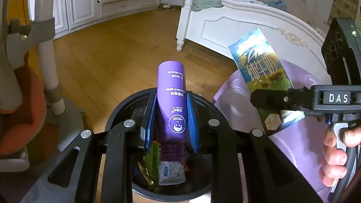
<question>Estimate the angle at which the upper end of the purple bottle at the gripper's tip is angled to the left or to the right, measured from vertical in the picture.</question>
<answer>0°.</answer>
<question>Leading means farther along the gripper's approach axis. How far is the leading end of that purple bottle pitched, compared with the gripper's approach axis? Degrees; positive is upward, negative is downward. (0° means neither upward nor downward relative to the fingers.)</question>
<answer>39</answer>
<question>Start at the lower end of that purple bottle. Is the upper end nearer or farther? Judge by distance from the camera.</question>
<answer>Farther.</answer>
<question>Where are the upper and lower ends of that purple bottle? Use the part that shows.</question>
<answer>(x=172, y=61) and (x=172, y=144)</answer>
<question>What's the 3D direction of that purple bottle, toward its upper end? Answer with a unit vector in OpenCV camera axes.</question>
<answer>(-0.02, -0.94, 0.33)</answer>
